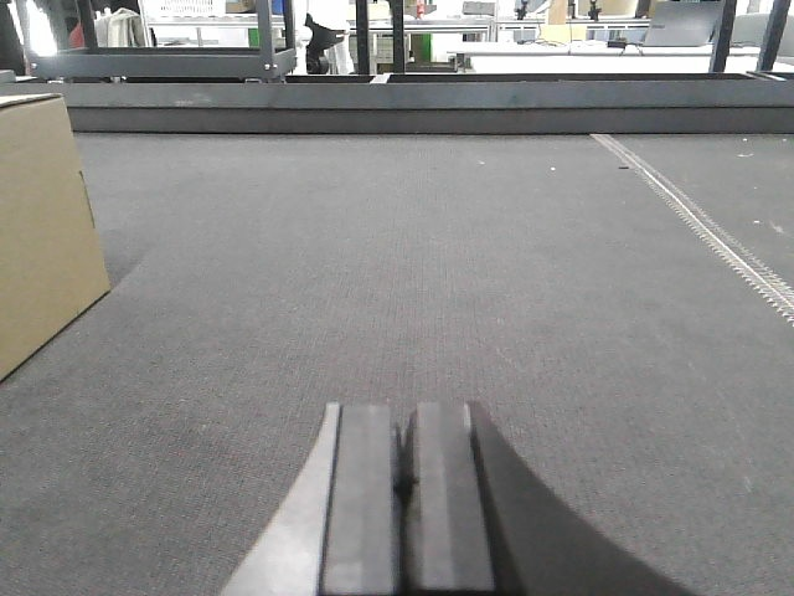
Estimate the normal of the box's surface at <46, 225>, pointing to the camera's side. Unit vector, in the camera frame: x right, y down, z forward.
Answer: (0.99, 0.04, -0.16)
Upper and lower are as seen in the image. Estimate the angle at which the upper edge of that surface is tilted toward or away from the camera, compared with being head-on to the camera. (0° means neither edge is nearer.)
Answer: 0°
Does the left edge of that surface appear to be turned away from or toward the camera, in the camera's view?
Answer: toward
